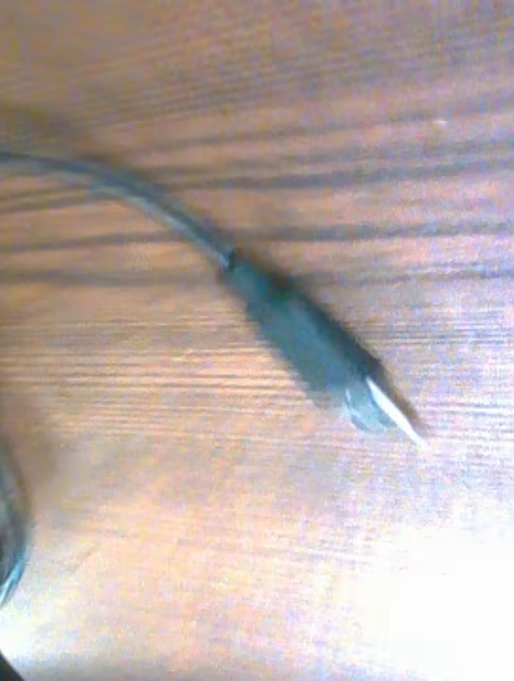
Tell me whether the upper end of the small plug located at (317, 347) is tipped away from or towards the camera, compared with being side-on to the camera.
towards the camera

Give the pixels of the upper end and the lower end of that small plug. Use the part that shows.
(231, 257) and (417, 450)

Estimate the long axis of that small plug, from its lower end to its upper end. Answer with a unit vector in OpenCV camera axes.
[-0.61, -0.73, -0.30]

